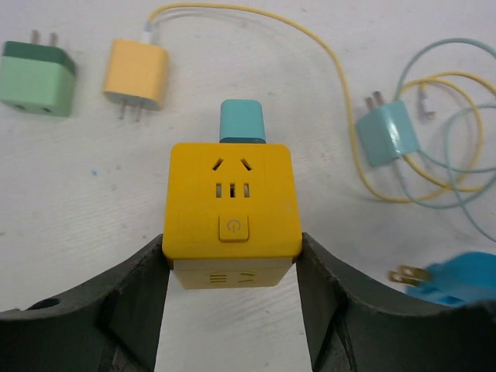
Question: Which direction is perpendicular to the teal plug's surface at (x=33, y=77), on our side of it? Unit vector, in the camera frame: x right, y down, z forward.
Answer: [0.14, -0.09, -0.99]

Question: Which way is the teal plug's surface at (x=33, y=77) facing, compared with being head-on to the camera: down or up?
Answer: Up.

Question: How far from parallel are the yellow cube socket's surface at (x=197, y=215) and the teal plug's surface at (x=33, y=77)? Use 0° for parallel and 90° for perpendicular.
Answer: 20 degrees.

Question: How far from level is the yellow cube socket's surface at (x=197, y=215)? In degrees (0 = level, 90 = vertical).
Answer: 18 degrees.

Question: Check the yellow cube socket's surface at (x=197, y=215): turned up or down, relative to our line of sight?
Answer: Up.

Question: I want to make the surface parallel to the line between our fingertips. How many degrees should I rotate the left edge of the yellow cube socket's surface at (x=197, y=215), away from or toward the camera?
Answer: Turn it away from the camera by 5 degrees.

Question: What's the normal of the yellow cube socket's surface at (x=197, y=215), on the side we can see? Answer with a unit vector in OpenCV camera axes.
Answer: [0.10, -0.43, -0.90]

